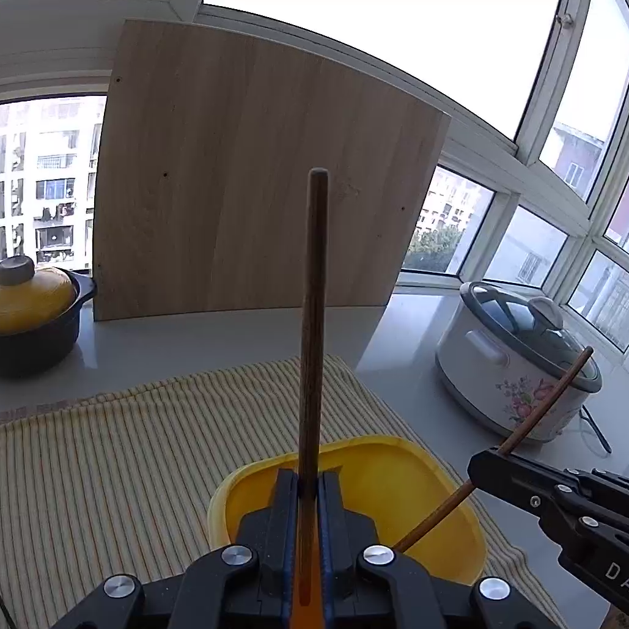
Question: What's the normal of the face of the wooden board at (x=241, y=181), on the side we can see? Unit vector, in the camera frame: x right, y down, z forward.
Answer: x=0.51, y=0.48, z=-0.72

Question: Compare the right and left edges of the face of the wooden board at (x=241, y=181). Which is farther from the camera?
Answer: The right edge

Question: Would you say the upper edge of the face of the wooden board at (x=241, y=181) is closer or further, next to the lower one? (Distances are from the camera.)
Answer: Closer

